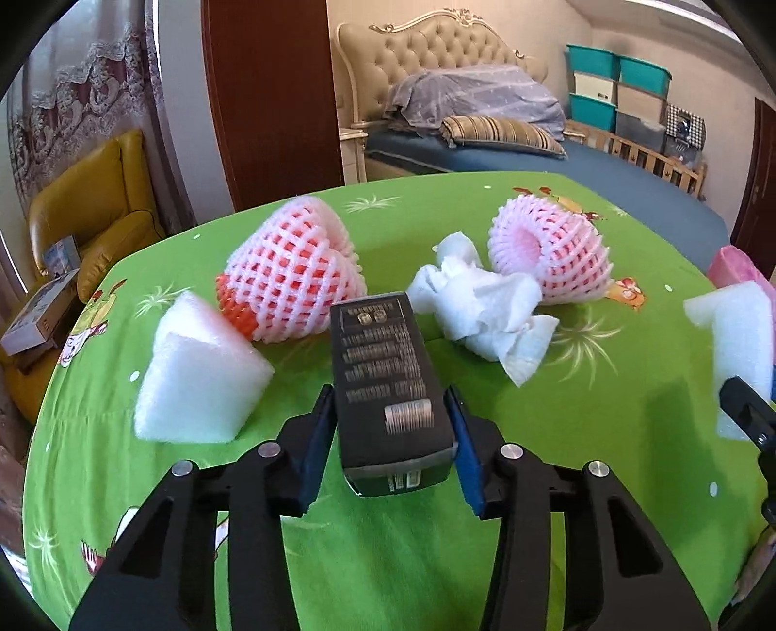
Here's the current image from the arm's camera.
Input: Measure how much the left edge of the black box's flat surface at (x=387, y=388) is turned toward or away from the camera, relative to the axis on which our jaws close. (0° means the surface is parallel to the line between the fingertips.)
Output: Away from the camera by 4°
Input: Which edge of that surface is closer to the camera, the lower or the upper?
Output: The lower edge
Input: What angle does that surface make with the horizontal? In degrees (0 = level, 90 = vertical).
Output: 4°
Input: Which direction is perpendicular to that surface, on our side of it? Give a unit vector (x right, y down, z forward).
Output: x=-0.07, y=-0.67, z=-0.74
